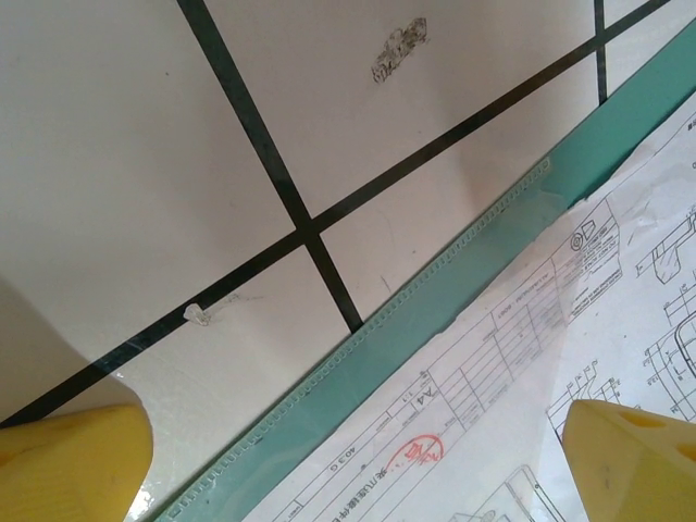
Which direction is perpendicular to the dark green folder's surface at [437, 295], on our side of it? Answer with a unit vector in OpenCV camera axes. (0.49, 0.32, -0.81)
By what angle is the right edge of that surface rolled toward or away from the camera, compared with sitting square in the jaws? away from the camera by 29°
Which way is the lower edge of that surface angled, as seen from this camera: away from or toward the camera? away from the camera
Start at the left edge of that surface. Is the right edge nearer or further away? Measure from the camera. further away
